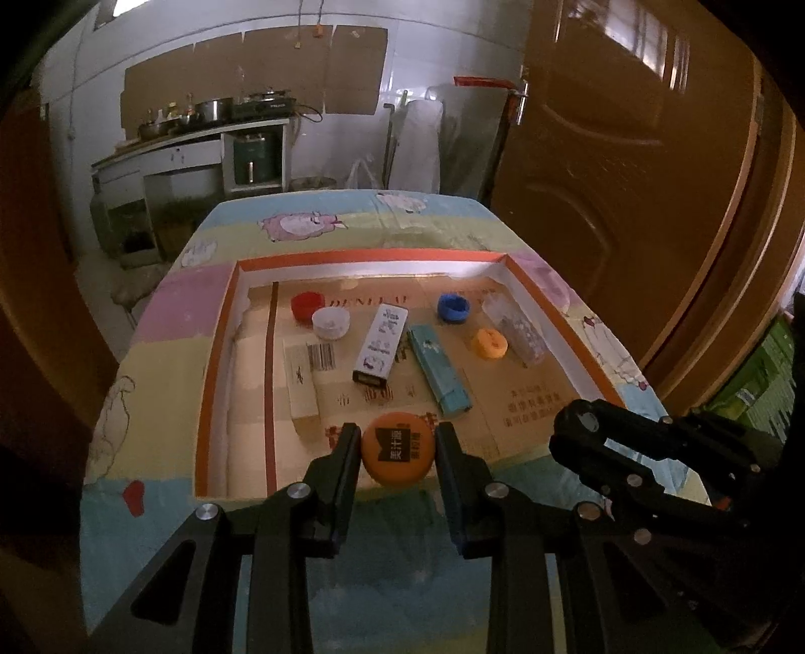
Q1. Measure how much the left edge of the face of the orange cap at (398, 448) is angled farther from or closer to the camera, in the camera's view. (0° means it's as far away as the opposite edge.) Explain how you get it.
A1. Normal (right, down, forward): (0.05, -0.59, -0.81)
Result: Closer by 2 degrees.

